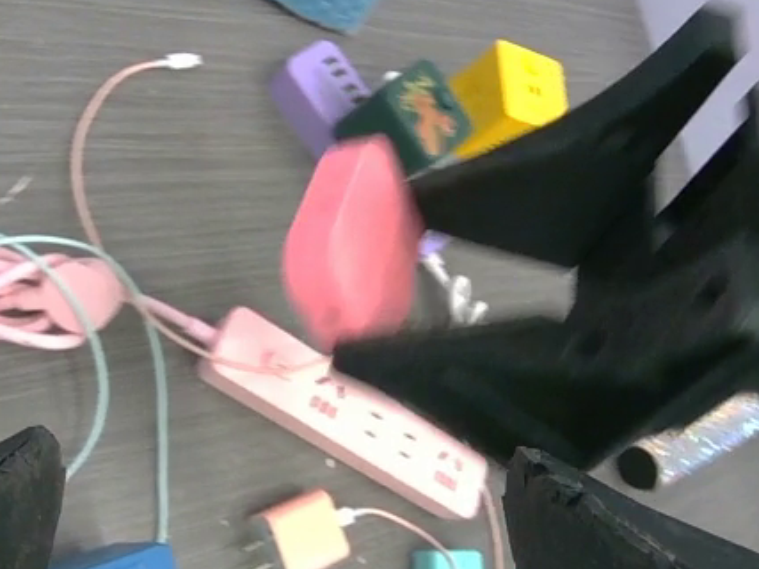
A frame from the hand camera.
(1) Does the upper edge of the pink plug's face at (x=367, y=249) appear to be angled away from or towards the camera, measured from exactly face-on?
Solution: away
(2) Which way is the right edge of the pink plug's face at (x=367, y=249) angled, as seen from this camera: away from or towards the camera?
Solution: away
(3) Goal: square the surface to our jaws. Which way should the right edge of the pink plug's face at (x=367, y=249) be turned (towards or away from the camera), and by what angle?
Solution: turn it 56° towards the camera
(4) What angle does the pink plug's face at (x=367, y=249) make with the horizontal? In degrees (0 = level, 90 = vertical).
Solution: 27°
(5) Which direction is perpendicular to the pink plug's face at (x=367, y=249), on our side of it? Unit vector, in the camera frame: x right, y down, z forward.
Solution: x=0.89, y=-0.07, z=-0.46
